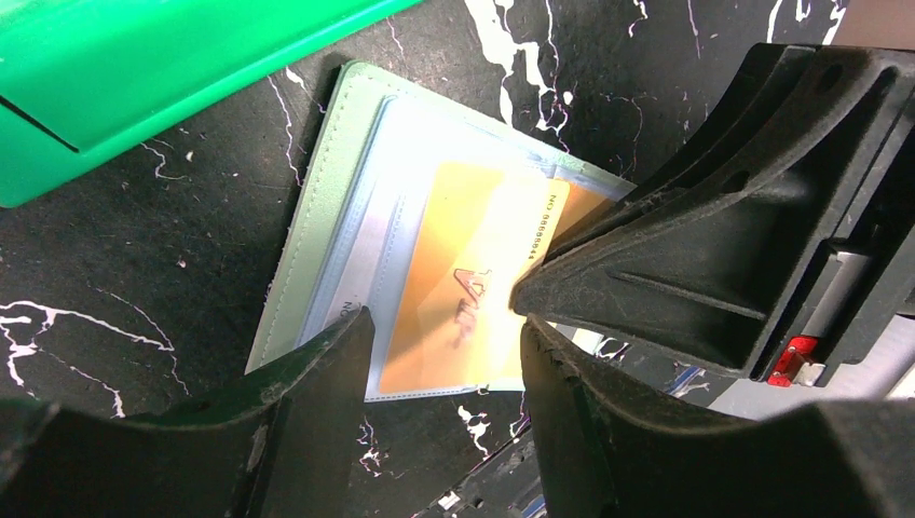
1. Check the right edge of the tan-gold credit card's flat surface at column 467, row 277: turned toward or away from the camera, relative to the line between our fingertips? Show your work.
Normal (right, down, forward): (0.46, 0.38, -0.81)
Line between the fingertips: (1.00, 0.00, 0.02)
Result: away
